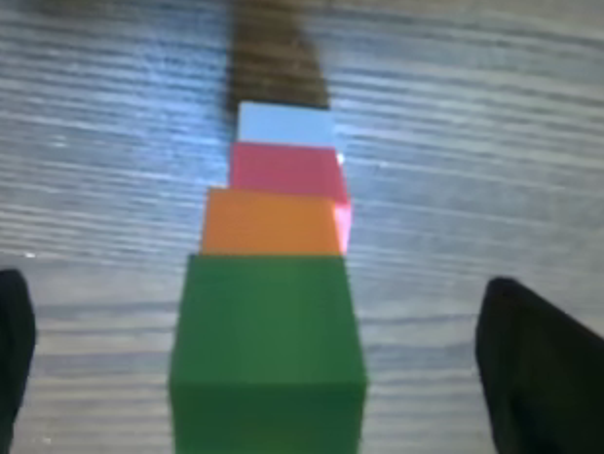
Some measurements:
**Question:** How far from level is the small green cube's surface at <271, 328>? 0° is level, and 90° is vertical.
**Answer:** 88 degrees

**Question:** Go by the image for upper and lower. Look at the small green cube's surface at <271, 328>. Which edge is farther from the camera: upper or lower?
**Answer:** the upper edge

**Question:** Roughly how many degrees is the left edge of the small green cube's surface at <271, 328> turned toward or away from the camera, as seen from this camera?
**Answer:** 2 degrees toward the camera

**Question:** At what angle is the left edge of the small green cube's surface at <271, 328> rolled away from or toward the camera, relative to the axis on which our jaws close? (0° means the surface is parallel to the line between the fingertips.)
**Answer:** 1 degree away from the camera

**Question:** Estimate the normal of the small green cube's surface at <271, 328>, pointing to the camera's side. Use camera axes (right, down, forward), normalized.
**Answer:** [0.04, -0.81, -0.58]

